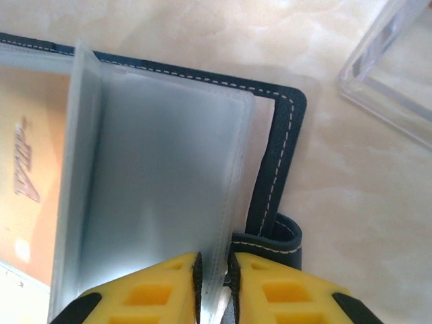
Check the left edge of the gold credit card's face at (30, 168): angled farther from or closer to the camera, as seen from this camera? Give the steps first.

Normal (right, down, forward): [-0.31, 0.13, -0.94]
Result: farther

